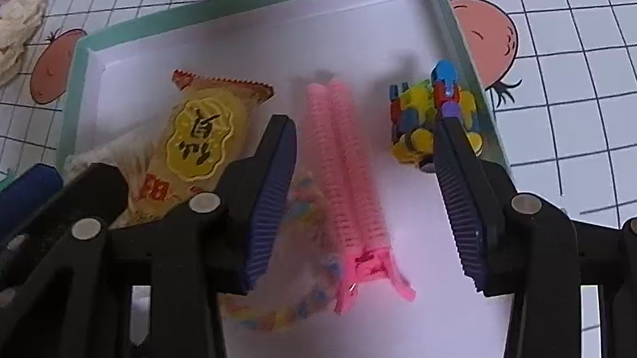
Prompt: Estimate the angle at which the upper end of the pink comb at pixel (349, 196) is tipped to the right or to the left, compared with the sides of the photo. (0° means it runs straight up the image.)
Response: 15 degrees left

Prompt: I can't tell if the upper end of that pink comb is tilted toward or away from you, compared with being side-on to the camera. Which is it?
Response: away

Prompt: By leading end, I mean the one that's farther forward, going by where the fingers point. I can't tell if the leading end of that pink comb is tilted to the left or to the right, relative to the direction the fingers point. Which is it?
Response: left

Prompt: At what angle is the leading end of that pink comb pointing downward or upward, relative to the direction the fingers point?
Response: 35 degrees up

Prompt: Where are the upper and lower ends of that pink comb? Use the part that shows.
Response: (321, 81) and (380, 308)

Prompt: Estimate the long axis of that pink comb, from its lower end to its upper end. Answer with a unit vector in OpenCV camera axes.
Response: (-0.20, -0.93, 0.31)

